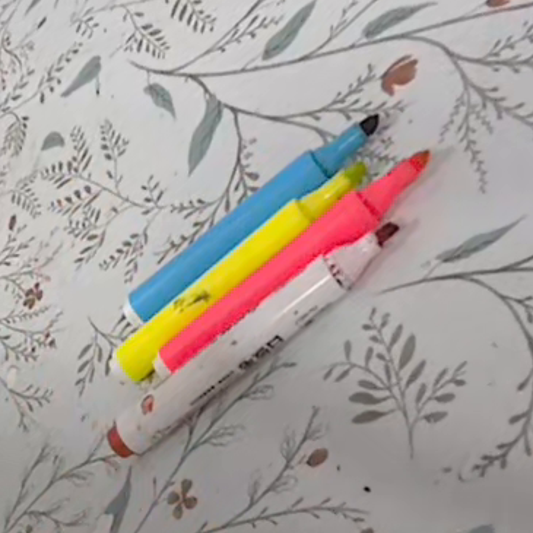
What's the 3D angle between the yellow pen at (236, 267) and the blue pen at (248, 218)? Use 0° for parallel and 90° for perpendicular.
2 degrees

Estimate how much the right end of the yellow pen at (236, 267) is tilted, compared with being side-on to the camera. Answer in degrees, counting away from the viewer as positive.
-14

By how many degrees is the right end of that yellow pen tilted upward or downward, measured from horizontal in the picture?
39 degrees up

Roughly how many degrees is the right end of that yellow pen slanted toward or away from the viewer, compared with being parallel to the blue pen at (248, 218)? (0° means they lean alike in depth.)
0 degrees

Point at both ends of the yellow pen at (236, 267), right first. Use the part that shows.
(363, 163) and (115, 366)

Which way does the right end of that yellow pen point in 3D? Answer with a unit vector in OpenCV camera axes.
(0.78, -0.59, -0.22)

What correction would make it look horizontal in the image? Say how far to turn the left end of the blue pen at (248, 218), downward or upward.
Turn it 38 degrees up

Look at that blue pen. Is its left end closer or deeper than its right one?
Deeper

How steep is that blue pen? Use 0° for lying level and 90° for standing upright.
3 degrees

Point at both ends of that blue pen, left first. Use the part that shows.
(125, 314) and (380, 116)

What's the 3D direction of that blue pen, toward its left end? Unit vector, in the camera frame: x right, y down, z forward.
(-0.80, 0.56, 0.21)

